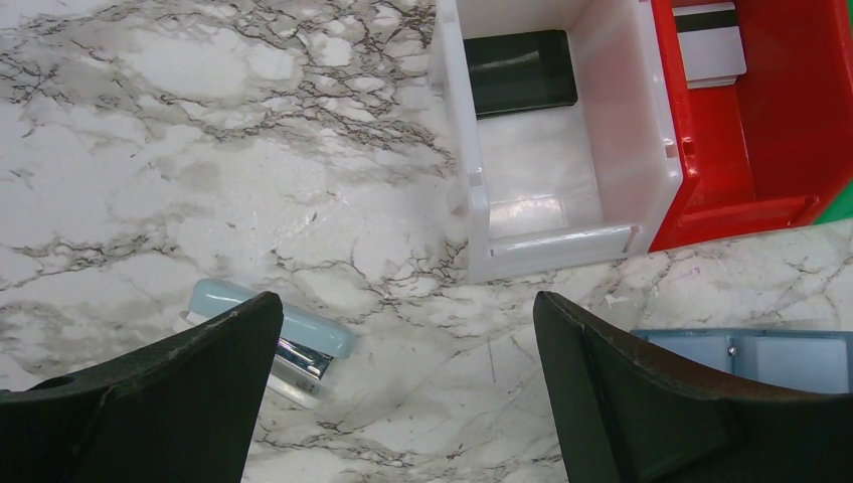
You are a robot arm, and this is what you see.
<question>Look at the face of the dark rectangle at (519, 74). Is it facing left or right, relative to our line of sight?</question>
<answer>Right</answer>
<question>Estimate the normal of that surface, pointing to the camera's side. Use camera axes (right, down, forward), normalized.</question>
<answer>(0.08, -0.04, -1.00)</answer>
